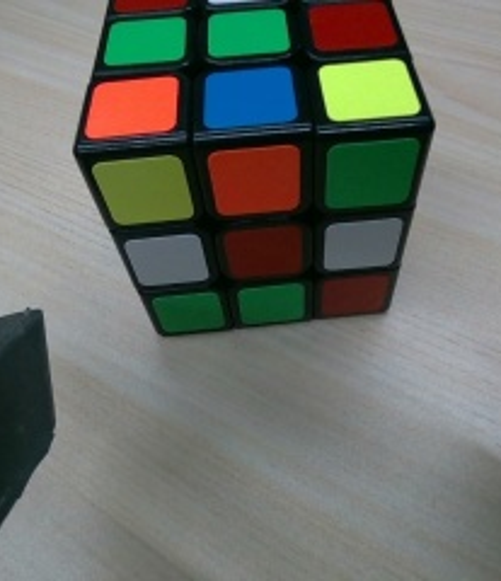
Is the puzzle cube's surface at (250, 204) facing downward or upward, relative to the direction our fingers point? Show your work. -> Normal (right, down, forward): x=0.06, y=0.79, z=-0.61
Fingers: x=0.00, y=-0.31, z=0.95
Result: Down.
